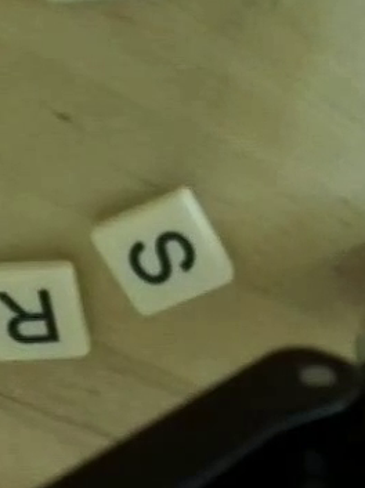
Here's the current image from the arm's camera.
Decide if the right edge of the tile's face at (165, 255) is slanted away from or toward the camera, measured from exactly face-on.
Toward.
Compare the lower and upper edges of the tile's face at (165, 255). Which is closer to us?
Upper.
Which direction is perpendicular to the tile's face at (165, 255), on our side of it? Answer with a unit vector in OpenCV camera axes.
[-0.12, 0.46, -0.88]
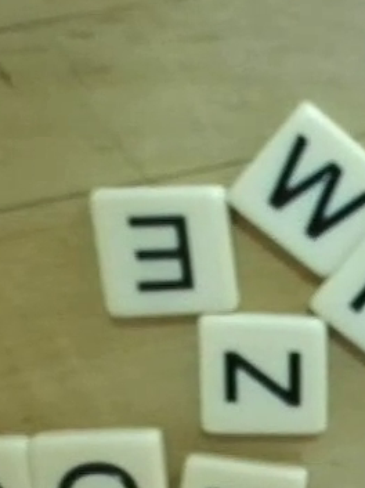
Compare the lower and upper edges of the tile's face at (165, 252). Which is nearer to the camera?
Upper.
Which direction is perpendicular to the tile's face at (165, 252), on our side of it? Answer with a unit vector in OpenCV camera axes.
[-0.19, 0.15, -0.97]
